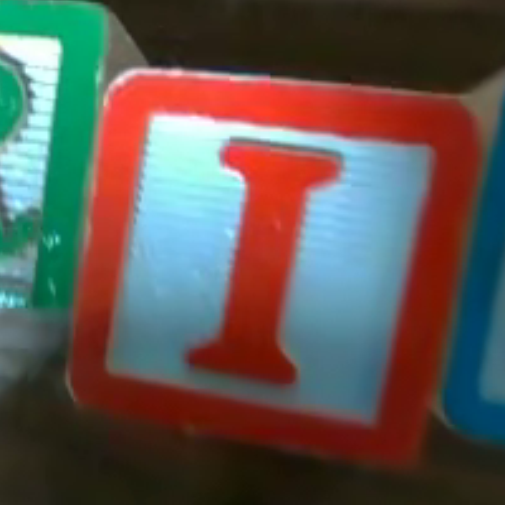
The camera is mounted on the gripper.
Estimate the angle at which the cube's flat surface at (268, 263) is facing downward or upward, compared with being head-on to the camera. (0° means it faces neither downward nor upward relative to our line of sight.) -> 3° down
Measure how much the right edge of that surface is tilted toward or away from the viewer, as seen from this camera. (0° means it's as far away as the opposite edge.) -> 1° away
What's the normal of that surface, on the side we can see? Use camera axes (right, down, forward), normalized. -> [-0.01, 0.03, -1.00]
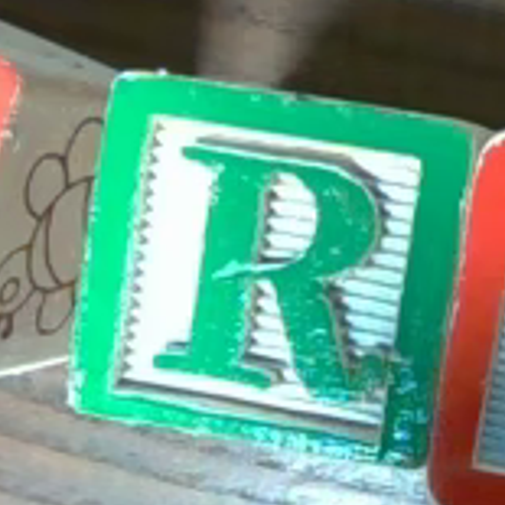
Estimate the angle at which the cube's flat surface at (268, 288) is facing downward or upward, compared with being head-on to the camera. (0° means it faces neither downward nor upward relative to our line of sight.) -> 5° down
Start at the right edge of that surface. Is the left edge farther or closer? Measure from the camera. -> Farther
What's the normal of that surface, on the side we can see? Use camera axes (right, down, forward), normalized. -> [-0.40, 0.05, -0.92]
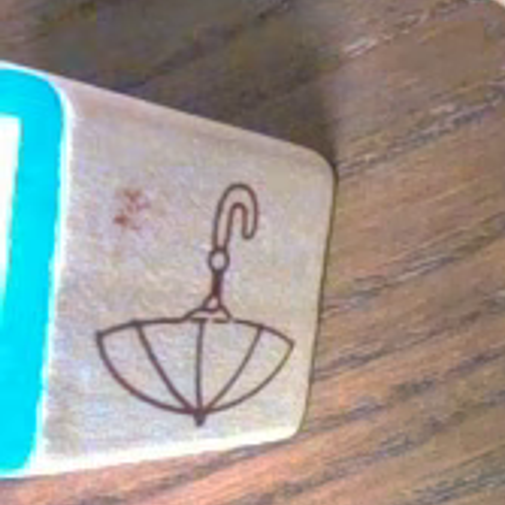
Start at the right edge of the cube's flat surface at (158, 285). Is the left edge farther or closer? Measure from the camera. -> Closer
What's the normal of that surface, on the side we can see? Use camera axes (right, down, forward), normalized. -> [0.79, 0.17, -0.59]
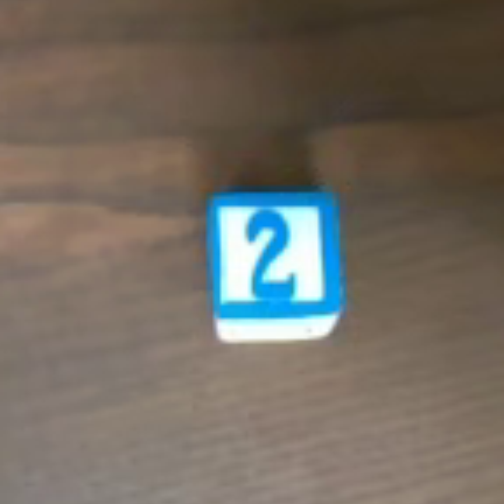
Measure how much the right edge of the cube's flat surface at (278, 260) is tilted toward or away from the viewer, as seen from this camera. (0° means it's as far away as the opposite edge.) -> 2° away
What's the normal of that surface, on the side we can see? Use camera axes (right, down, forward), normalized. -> [0.01, -0.24, -0.97]
